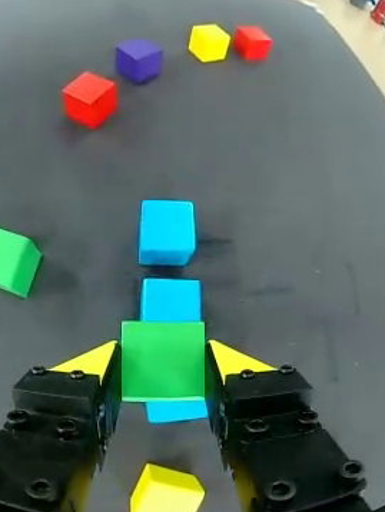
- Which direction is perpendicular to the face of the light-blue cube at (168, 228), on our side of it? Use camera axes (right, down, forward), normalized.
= (0.18, -0.30, -0.94)
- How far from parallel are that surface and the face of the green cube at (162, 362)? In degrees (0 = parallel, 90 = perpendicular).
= 6 degrees
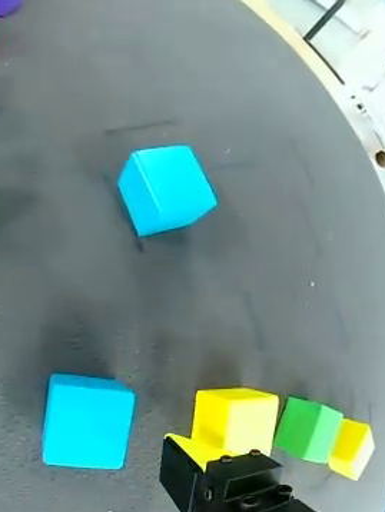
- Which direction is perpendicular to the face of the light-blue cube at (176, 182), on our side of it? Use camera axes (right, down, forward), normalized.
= (0.45, -0.22, -0.87)
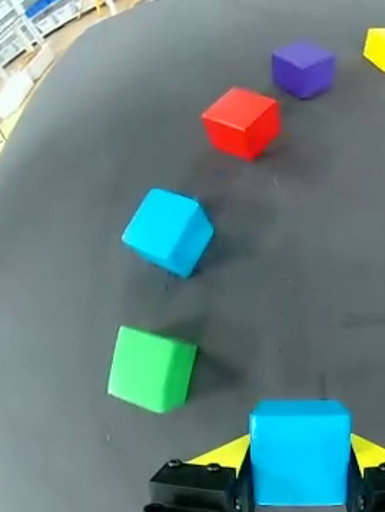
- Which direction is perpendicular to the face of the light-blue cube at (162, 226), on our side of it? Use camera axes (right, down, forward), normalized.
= (-0.31, -0.32, -0.89)
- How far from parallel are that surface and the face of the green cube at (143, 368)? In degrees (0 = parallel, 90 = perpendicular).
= 0 degrees
